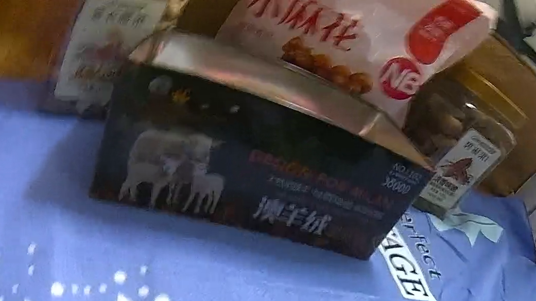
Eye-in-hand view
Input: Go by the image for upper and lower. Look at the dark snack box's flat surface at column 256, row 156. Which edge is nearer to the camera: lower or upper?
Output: the upper edge
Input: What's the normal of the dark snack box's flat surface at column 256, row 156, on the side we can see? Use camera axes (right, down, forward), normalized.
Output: (0.12, 0.41, -0.90)
